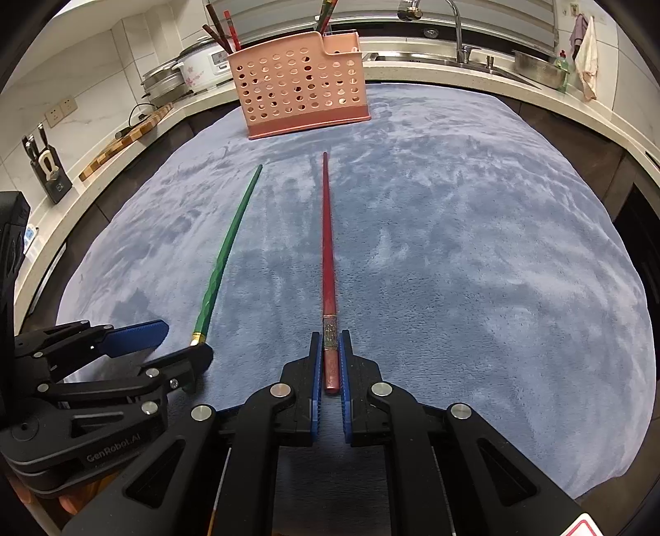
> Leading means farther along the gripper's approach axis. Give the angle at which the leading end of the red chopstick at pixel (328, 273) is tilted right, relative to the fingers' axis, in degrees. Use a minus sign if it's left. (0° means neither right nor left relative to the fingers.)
-2
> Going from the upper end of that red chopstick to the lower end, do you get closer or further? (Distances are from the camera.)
closer
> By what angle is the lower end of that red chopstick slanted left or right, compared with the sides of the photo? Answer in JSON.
{"direction": "right", "degrees": 2}
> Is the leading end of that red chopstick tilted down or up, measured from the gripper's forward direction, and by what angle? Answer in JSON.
{"direction": "up", "degrees": 36}
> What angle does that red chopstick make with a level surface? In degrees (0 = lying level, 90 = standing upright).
3 deg
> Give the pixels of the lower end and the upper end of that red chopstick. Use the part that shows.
(332, 394) and (325, 152)
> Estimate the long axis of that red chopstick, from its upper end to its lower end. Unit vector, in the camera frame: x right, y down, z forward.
(0.03, 0.75, -0.66)
